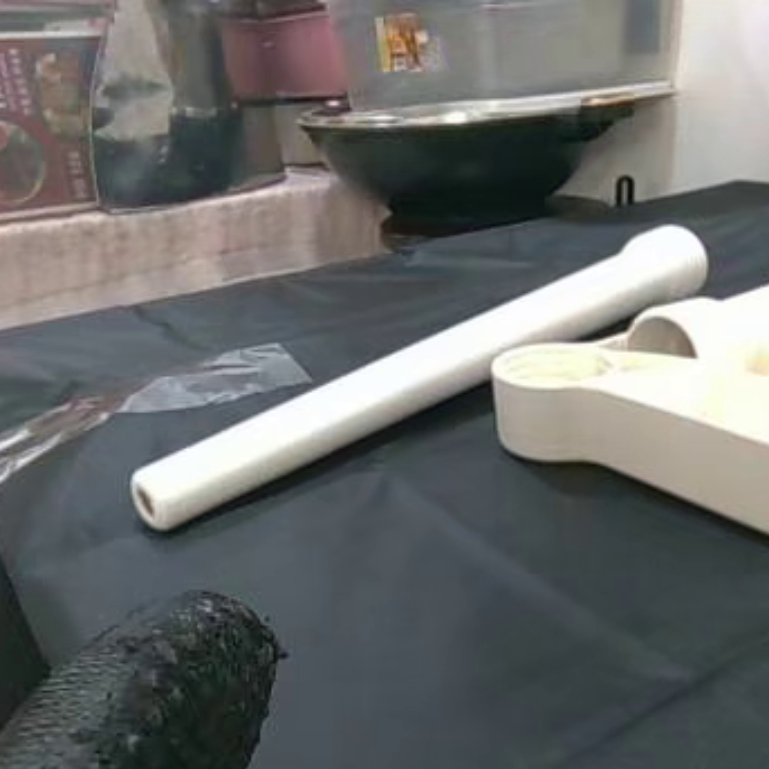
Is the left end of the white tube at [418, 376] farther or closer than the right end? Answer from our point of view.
closer
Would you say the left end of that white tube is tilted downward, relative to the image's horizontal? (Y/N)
Y
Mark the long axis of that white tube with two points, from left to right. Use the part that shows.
[136, 507] and [702, 245]
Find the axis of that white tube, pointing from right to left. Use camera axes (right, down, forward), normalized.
(-0.75, 0.34, -0.57)
